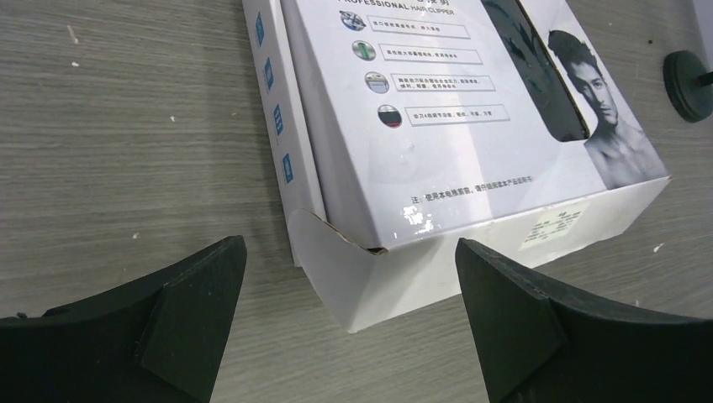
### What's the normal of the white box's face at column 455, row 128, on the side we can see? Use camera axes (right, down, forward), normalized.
x=0.37, y=-0.38, z=-0.85

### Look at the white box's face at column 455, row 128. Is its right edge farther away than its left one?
yes

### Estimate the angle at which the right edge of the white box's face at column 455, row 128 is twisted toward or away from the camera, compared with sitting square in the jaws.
away from the camera by 21°

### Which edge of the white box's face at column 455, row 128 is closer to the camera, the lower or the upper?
the lower edge

